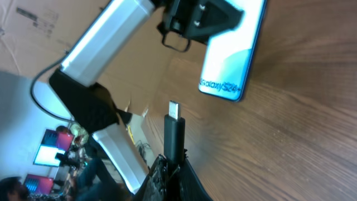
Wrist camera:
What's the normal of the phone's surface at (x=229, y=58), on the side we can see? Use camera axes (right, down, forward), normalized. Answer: x=-0.84, y=-0.13, z=-0.53
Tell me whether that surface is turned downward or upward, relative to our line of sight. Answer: upward
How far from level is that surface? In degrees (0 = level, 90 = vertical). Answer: 12 deg
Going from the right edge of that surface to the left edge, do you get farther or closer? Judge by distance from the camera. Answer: farther
